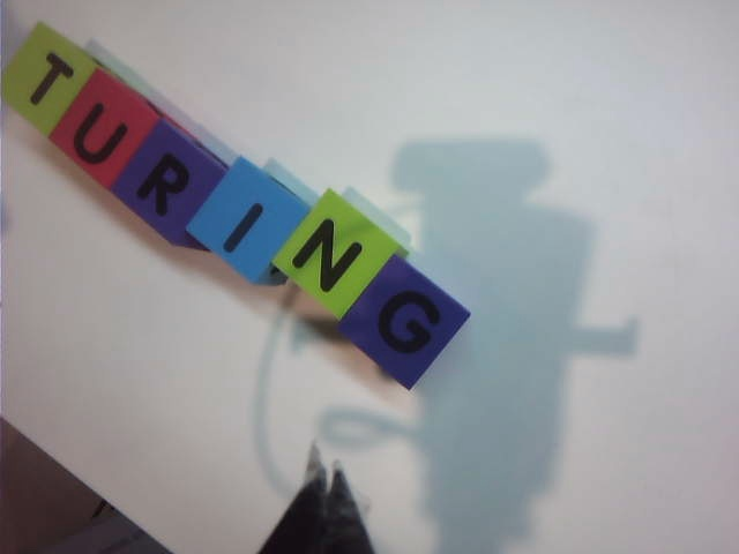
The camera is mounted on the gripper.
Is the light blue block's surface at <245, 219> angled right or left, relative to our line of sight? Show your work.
Normal (right, down, forward): (-0.19, -0.03, -0.98)
Result: left
